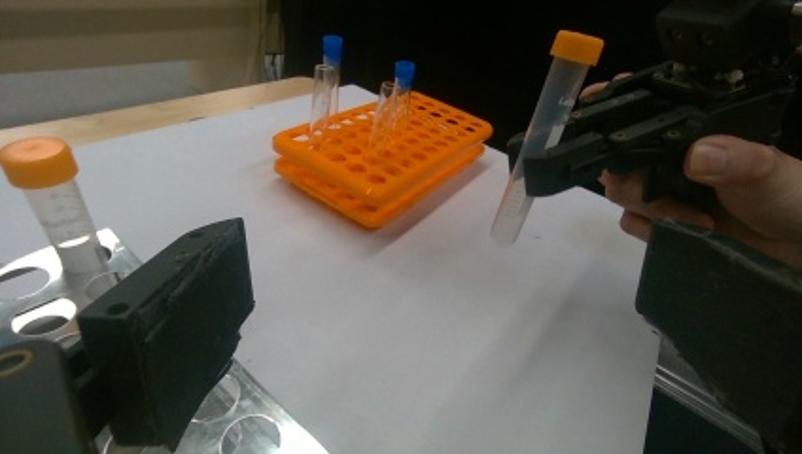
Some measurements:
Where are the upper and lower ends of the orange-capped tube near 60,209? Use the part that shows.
27,139 and 90,273
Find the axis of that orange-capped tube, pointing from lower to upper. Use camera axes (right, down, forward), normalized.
(0.14, -0.78, -0.61)
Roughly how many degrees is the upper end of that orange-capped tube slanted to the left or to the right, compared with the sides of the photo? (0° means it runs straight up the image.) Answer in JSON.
{"direction": "left", "degrees": 25}
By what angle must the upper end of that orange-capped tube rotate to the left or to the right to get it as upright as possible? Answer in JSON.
{"turn": "right", "degrees": 4}
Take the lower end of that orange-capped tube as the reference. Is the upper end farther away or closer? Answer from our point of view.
Closer
